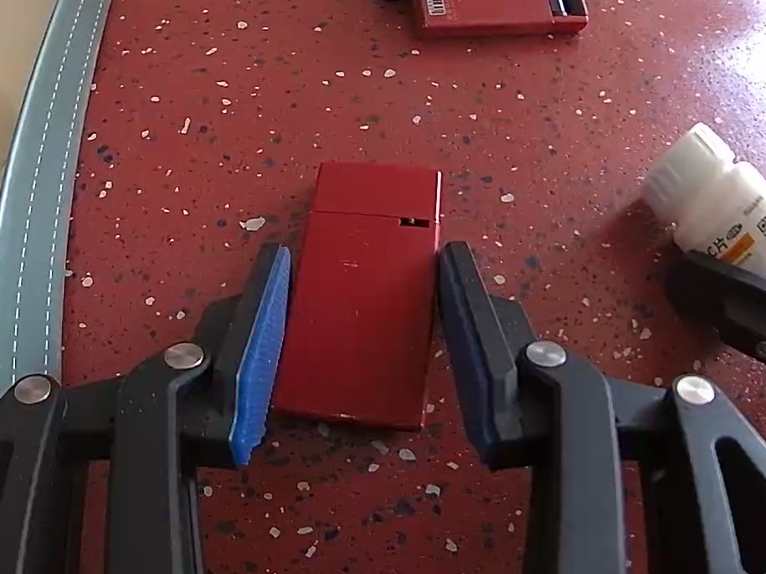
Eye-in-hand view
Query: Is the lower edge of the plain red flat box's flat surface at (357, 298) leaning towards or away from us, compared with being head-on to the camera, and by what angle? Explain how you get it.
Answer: Normal (right, down, forward): [0.03, -0.32, -0.95]
Result: towards by 17°
